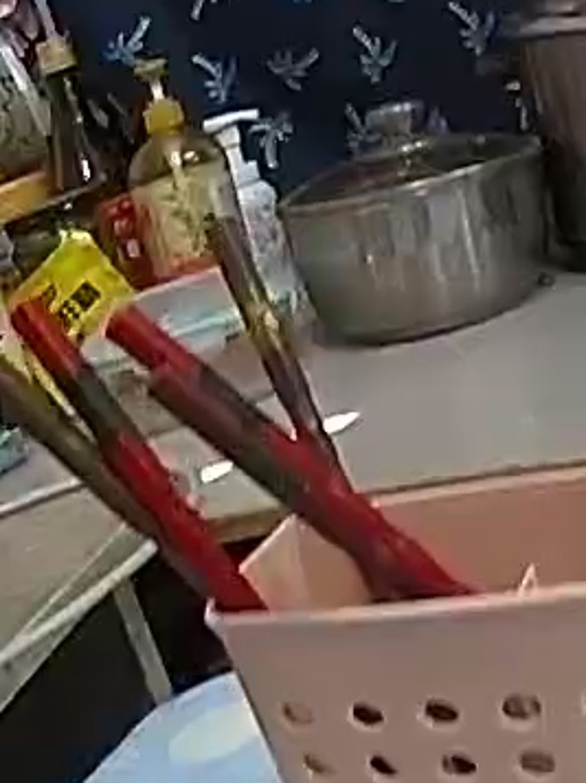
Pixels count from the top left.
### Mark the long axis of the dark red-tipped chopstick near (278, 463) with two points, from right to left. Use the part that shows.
(452, 609) and (106, 319)

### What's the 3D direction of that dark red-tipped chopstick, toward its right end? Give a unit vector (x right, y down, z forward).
[0.73, 0.64, 0.22]

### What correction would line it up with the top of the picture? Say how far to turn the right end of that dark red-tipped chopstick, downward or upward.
turn it 40° upward

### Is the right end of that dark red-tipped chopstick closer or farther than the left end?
farther

